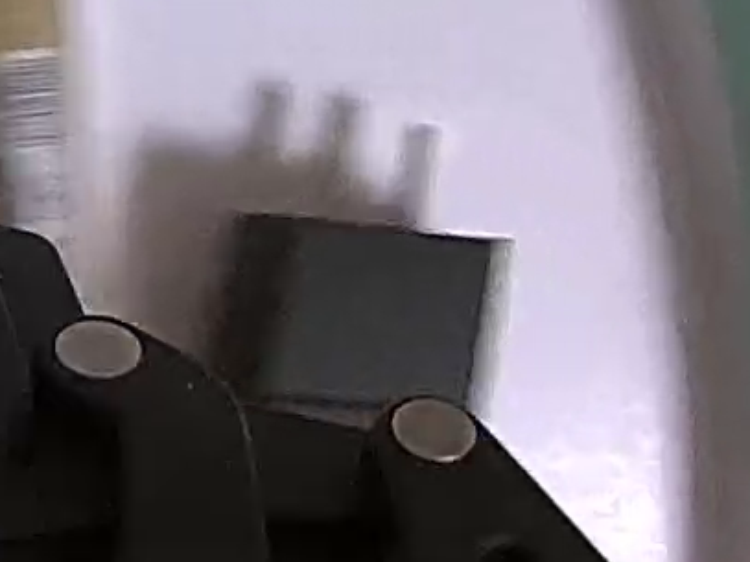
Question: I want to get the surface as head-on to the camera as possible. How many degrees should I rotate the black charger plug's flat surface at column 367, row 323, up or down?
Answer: turn it up by 5°

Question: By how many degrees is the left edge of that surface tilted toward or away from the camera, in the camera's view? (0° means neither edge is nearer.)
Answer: toward the camera by 21°

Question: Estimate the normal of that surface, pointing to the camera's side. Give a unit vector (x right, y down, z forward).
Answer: x=0.37, y=0.04, z=-0.93

